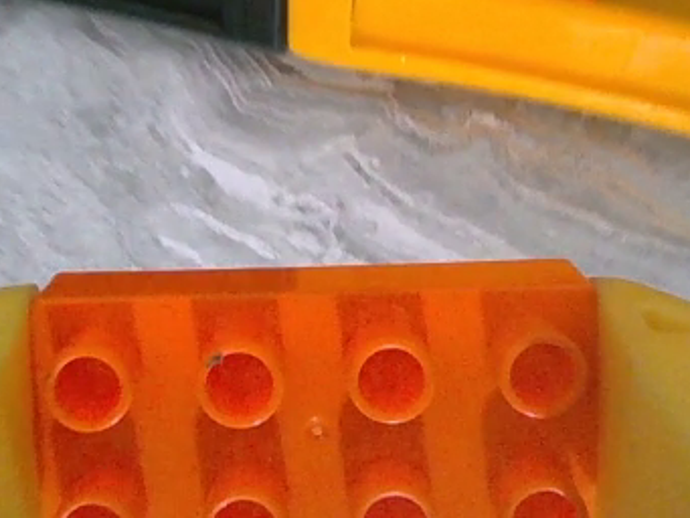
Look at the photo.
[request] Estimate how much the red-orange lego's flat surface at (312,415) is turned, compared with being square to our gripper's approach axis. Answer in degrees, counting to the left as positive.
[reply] 1
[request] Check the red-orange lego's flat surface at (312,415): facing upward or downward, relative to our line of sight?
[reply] Down
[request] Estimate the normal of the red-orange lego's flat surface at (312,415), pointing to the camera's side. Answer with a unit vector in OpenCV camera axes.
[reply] x=0.02, y=0.19, z=-0.98
